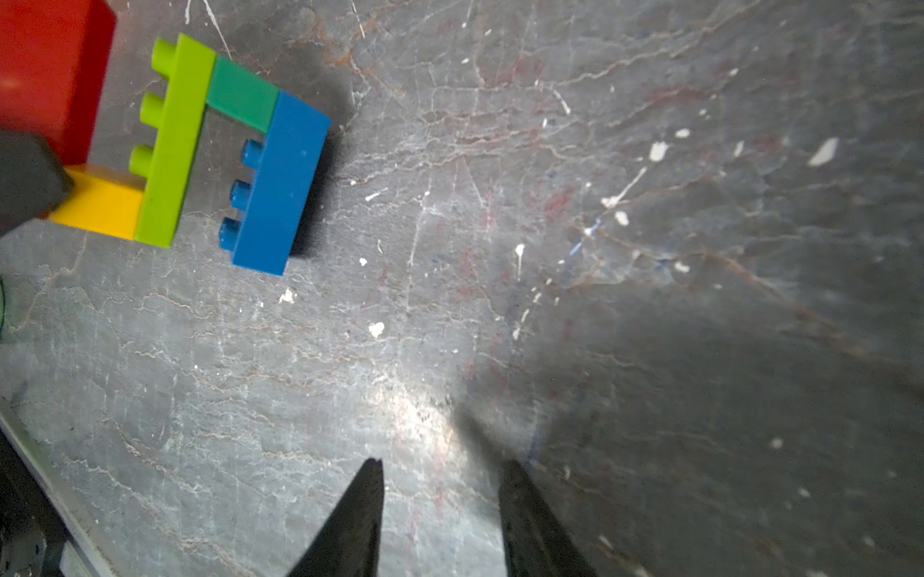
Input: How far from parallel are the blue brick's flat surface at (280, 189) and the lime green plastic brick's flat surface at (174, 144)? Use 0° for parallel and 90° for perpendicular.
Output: 4 degrees
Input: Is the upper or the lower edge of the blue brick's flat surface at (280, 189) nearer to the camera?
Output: upper
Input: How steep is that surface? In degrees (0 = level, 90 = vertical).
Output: 62 degrees
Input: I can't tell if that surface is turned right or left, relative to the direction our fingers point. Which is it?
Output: right
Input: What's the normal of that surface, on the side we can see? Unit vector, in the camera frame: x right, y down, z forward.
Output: [0.57, 0.37, -0.73]
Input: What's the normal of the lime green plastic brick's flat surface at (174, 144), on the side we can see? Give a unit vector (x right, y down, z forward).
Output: [0.53, 0.34, -0.77]
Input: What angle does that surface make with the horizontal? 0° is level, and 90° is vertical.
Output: 58 degrees
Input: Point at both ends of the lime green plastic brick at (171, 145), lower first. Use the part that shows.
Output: (153, 245) and (191, 38)
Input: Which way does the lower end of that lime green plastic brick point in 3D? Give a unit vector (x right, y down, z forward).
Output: [-0.35, 0.93, 0.15]
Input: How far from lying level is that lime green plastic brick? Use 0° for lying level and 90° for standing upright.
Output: 3 degrees
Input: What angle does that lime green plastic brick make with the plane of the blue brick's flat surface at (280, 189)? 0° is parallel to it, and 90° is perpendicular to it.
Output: 2 degrees
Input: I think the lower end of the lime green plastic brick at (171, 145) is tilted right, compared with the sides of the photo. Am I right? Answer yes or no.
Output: no
